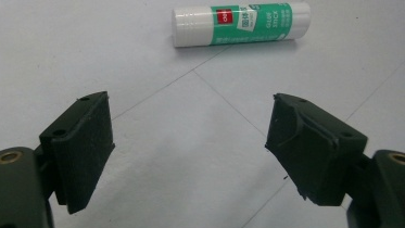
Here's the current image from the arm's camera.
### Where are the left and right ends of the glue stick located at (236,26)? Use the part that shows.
(172,29) and (309,23)

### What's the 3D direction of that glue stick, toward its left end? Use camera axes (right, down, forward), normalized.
(-0.98, 0.06, -0.17)

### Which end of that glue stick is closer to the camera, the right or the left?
the left end

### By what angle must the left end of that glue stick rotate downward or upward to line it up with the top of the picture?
turn it upward by 2°

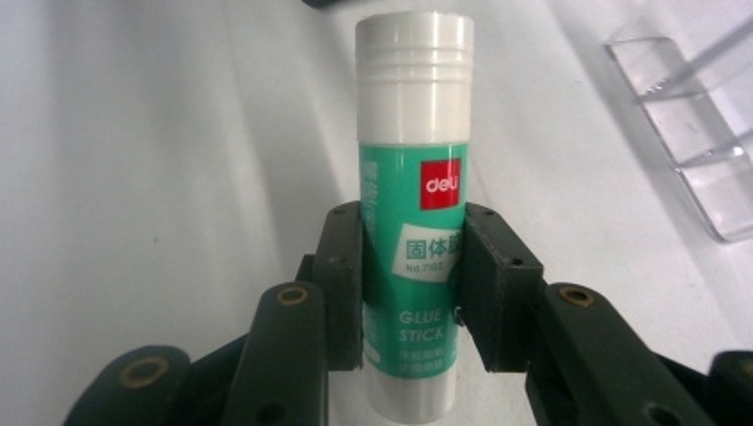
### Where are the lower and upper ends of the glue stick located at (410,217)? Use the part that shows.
(408,423) and (411,12)

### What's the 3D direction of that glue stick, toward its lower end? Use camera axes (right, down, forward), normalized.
(0.01, 0.98, 0.20)

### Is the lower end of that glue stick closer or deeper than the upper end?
deeper

